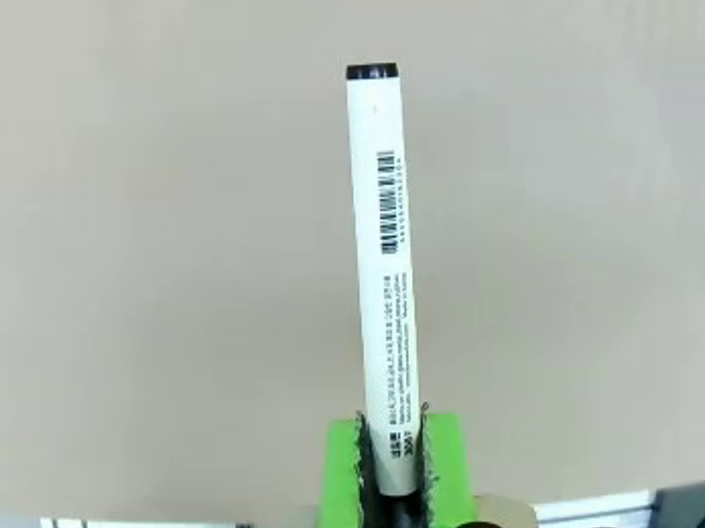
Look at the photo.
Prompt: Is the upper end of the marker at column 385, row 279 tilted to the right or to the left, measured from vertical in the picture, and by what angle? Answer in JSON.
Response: {"direction": "left", "degrees": 3}

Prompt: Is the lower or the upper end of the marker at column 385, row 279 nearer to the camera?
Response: The upper end

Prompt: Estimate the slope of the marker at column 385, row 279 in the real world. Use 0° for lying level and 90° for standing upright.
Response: 2 degrees

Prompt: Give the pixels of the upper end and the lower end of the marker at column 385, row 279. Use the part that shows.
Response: column 371, row 64 and column 397, row 495

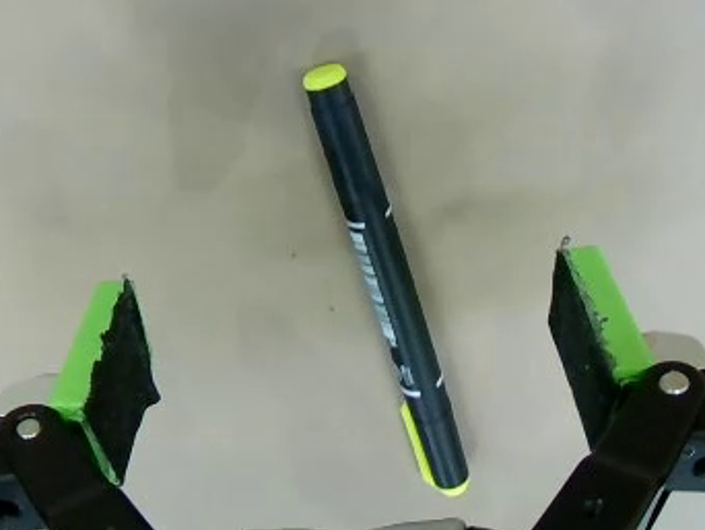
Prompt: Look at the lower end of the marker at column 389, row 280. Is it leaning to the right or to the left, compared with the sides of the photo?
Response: Right

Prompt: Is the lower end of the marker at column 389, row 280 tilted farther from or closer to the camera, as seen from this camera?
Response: Farther

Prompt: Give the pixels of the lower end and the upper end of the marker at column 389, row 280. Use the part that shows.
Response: column 453, row 496 and column 323, row 65

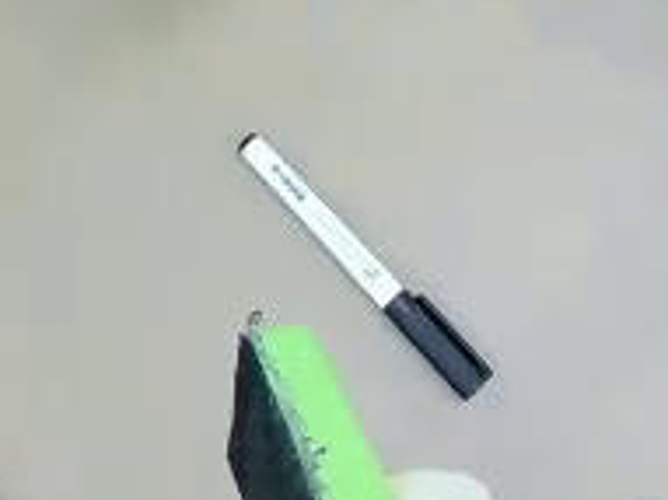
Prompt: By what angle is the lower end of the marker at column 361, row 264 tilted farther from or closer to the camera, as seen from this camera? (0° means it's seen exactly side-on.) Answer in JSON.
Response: {"direction": "closer", "degrees": 8}

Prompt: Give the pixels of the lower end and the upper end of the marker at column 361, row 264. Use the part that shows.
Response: column 479, row 387 and column 241, row 142

